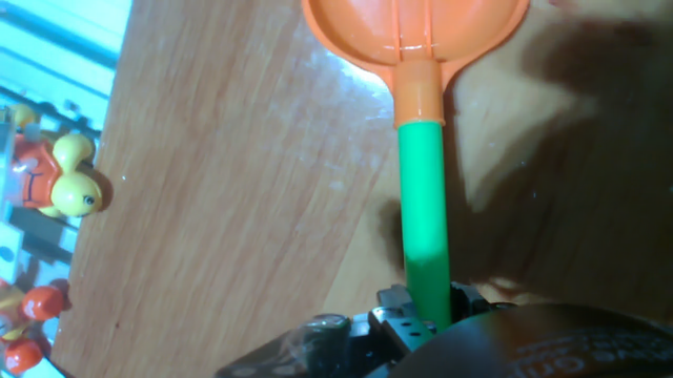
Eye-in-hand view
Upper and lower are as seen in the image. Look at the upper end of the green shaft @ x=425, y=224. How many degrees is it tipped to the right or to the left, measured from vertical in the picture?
to the left by 4 deg
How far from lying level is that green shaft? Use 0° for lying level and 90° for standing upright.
22 deg
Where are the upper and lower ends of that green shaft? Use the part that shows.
x=418, y=121 and x=432, y=330
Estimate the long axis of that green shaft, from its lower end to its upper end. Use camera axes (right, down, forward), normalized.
(-0.04, -0.99, 0.16)
